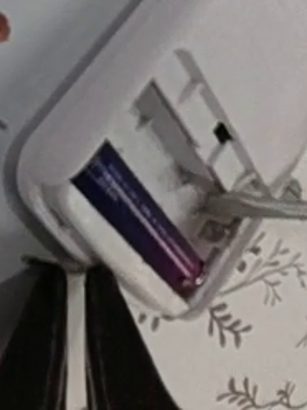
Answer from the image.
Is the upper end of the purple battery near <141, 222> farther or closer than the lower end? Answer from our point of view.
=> closer
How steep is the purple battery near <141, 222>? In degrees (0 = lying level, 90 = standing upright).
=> 1°
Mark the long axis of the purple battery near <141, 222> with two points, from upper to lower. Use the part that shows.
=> <85, 158> and <197, 286>
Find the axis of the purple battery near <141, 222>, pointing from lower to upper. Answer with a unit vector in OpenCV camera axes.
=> (-0.45, -0.56, -0.70)
